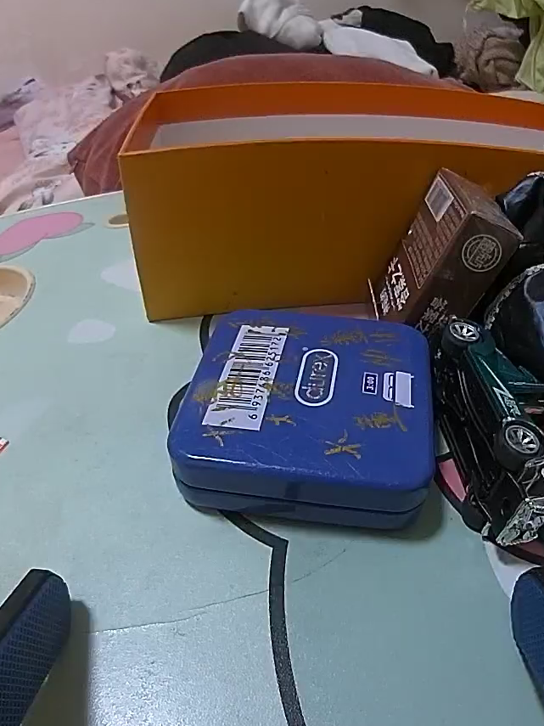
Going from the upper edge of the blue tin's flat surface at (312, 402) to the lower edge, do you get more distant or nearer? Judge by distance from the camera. Nearer
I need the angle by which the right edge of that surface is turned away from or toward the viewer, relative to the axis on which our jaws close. 0 degrees
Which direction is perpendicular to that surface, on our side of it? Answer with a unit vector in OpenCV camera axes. [-0.02, -0.74, -0.67]
